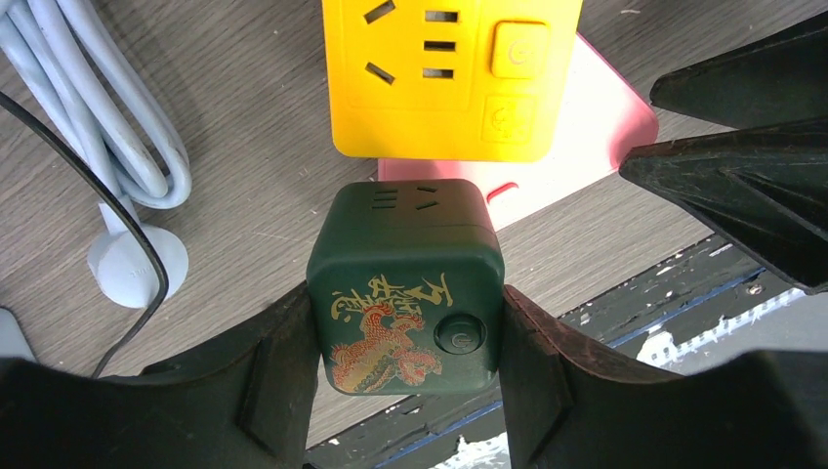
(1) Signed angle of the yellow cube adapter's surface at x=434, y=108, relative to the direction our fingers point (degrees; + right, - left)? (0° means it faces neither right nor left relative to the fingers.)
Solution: 2
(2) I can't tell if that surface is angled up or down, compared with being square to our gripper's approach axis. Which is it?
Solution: Up.
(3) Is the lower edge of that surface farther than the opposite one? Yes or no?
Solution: Yes.
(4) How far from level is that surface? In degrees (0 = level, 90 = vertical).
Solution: 10 deg.
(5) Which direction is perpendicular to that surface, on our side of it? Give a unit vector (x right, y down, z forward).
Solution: [0.03, 0.59, -0.80]
